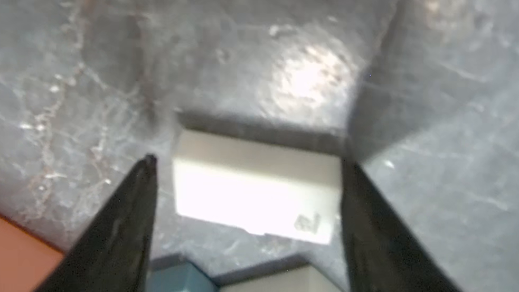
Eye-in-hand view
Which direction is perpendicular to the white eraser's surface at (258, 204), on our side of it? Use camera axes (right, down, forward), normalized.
[-0.12, 0.69, -0.71]
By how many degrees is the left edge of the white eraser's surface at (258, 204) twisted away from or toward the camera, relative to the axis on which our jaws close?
away from the camera by 7°
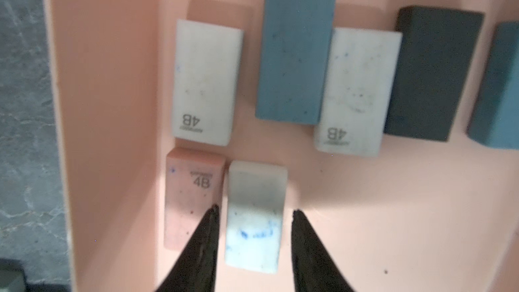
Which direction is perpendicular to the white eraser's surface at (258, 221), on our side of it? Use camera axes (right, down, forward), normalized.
[-0.04, 0.39, -0.92]
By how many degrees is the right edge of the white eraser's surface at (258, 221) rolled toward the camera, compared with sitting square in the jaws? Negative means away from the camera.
2
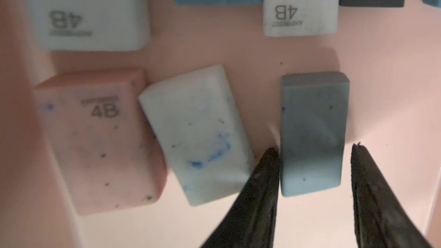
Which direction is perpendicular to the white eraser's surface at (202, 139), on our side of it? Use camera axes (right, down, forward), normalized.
[-0.15, 0.53, -0.83]
